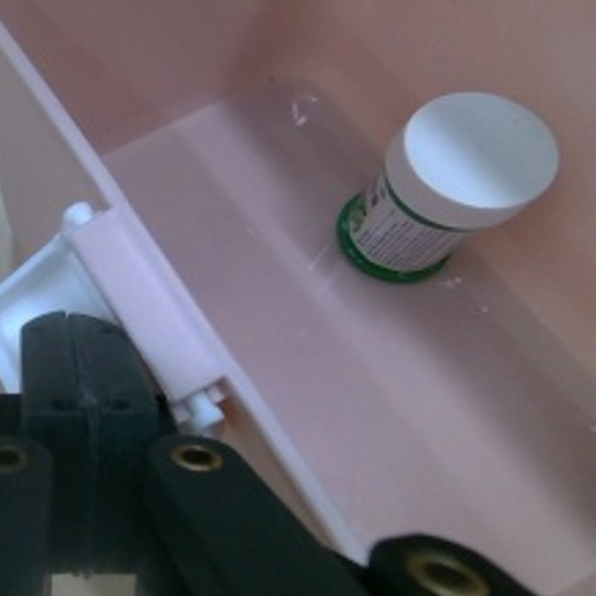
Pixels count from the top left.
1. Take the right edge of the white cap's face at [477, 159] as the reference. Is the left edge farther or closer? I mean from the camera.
closer
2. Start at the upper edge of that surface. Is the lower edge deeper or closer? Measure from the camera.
closer
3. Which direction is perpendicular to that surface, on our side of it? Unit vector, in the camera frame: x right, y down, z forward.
x=0.29, y=-0.40, z=-0.87
